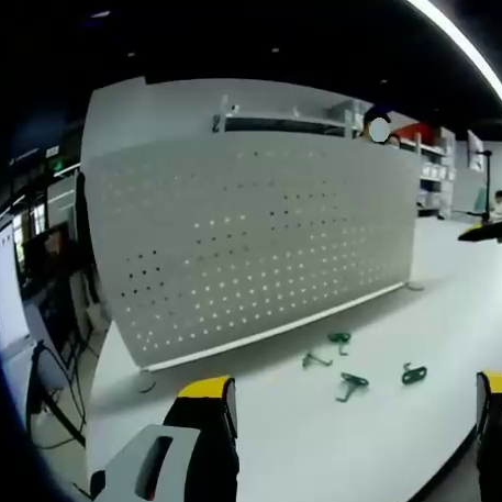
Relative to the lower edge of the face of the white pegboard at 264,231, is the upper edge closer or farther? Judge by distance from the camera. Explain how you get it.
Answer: Normal (right, down, forward): (0.26, 0.21, -0.94)
Result: Closer
